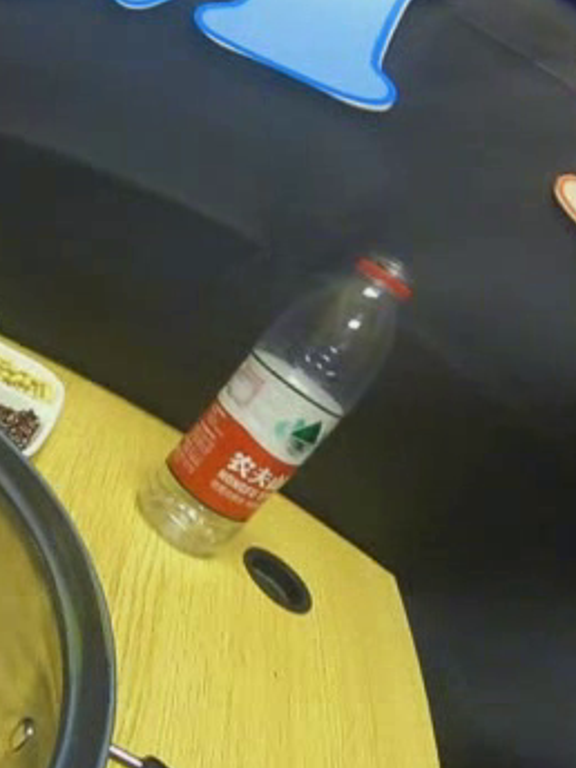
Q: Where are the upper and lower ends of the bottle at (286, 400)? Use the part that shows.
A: (389, 257) and (172, 542)
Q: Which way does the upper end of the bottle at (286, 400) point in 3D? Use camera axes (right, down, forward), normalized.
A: (0.58, -0.82, 0.01)
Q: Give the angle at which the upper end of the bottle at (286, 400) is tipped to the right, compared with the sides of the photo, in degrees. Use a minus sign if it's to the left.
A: 37
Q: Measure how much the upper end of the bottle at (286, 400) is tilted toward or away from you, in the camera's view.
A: Toward by 1 degree.
